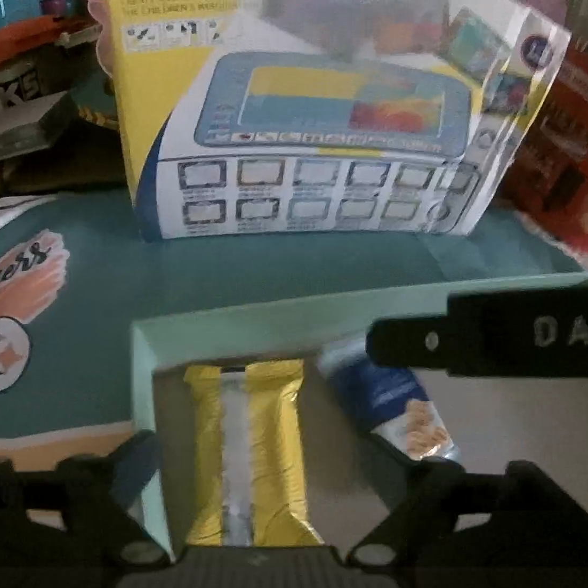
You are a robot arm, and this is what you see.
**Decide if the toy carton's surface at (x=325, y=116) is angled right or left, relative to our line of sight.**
Right

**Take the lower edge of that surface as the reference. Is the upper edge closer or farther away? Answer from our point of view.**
Closer

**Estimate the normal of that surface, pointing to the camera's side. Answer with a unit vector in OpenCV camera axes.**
x=0.18, y=0.80, z=-0.58

